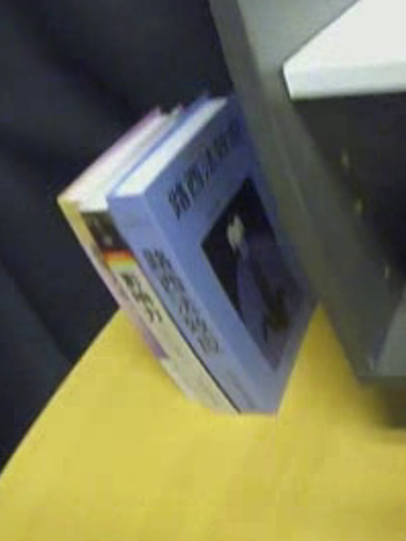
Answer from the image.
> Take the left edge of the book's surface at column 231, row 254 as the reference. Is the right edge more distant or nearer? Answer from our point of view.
more distant
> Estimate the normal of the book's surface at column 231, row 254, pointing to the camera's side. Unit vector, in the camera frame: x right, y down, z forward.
x=0.83, y=-0.03, z=-0.56
